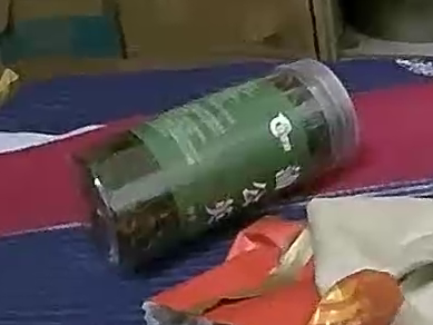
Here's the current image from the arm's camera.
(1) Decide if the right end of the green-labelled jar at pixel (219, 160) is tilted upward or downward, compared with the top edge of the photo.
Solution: up
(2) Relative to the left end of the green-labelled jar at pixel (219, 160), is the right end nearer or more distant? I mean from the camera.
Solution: more distant
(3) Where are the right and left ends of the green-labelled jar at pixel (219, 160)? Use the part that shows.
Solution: (349, 95) and (91, 228)
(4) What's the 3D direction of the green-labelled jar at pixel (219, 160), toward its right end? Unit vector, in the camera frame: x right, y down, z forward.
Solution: x=0.82, y=-0.42, z=0.39
